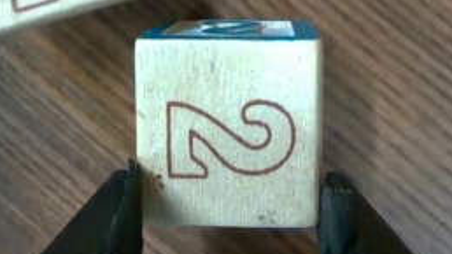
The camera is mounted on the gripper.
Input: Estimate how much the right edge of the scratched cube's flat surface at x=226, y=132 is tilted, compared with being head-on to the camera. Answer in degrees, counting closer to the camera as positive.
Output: 6
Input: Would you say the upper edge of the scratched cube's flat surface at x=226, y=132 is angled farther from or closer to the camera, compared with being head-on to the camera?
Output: Closer to the camera.
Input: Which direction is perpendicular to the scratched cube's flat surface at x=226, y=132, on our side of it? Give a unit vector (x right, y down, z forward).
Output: [-0.09, 0.30, -0.95]
